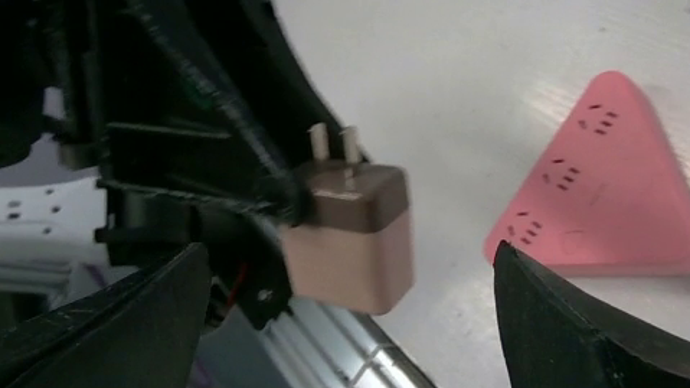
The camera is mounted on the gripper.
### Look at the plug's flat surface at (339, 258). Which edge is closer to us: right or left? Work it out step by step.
Normal (right, down, forward): (-0.49, 0.41, -0.77)
Result: the right edge

